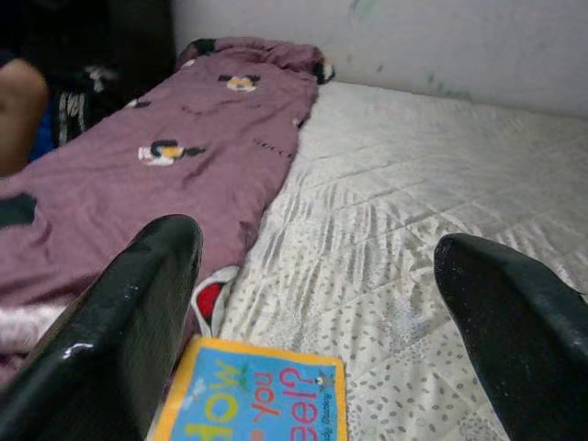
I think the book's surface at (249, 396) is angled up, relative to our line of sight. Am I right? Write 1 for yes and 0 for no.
1
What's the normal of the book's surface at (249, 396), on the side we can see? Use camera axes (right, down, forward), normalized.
[0.14, -0.80, -0.58]
